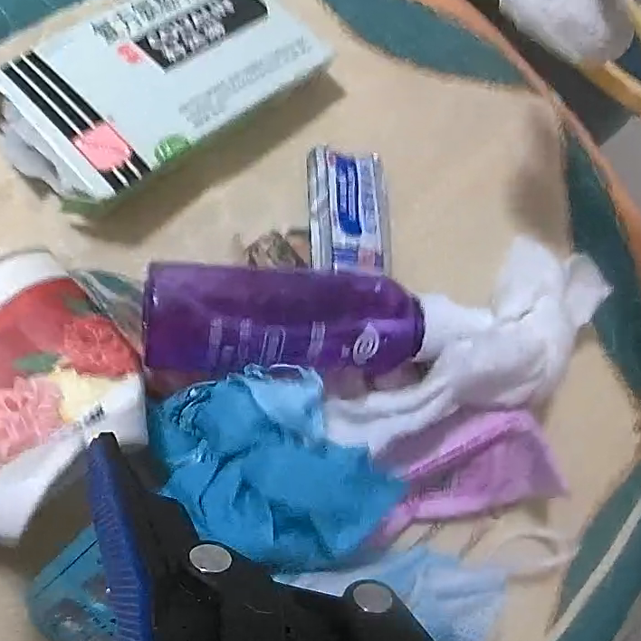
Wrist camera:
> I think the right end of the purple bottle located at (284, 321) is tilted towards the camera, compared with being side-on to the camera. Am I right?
No.
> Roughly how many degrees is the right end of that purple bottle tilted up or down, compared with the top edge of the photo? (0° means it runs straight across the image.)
Down by 2 degrees.
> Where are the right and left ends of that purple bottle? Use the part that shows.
(423, 327) and (142, 316)
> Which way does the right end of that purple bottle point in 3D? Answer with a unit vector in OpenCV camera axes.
x=0.92, y=0.04, z=0.39
